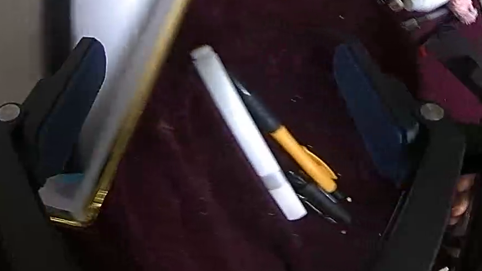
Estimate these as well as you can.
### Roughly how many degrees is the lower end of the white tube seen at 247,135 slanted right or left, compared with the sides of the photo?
30° right

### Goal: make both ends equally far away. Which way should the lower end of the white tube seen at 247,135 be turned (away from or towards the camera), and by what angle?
turn it 23° towards the camera

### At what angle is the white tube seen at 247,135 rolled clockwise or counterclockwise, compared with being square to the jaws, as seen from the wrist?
30° counterclockwise

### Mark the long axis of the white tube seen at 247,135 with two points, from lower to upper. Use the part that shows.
298,218 and 198,47

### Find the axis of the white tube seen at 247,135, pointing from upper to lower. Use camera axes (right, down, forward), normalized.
(0.45, 0.82, 0.35)

